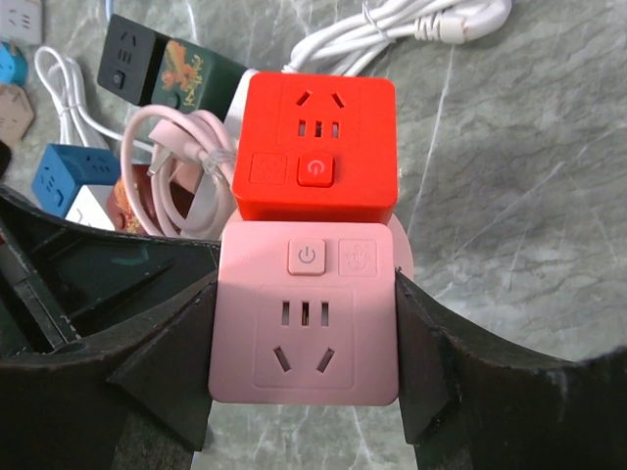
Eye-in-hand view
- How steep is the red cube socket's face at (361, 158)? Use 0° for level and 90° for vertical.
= 35 degrees
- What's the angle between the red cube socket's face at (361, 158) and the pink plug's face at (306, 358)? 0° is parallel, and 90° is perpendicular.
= 3 degrees
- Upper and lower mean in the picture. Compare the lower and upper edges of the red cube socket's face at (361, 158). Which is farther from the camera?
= The upper edge
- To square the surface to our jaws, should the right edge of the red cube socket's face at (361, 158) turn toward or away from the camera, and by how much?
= 0 degrees
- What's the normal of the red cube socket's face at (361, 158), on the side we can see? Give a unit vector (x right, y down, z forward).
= (-0.02, -0.31, -0.95)
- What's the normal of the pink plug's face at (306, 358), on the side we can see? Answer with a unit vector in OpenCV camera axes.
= (-0.02, -0.26, -0.97)
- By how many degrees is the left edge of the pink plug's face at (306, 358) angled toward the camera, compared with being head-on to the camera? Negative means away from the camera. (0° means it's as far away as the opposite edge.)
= -2
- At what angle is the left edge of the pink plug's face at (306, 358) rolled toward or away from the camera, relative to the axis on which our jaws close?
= 1 degree toward the camera
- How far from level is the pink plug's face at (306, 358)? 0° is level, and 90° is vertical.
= 34 degrees
